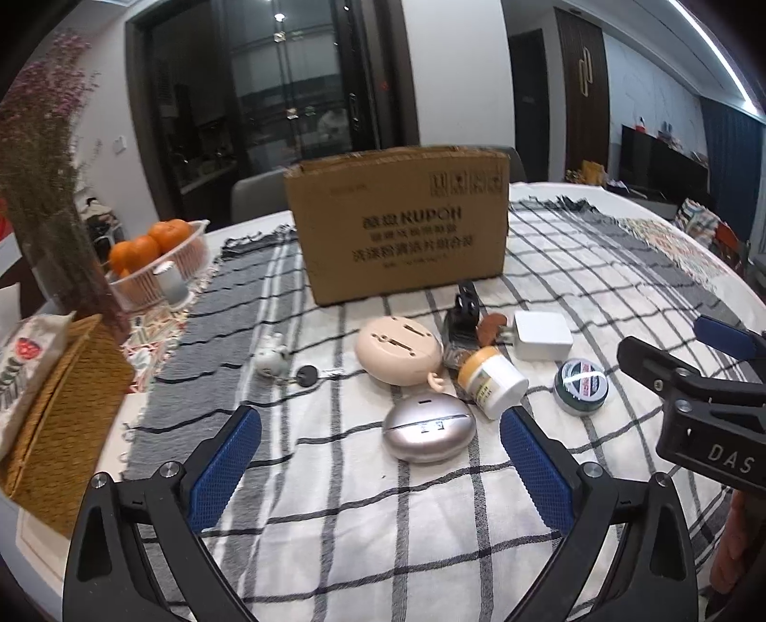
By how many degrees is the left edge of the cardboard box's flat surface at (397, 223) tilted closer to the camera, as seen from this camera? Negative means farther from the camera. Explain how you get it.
Normal (right, down, forward): x=0.15, y=0.59, z=-0.80
Result: 12

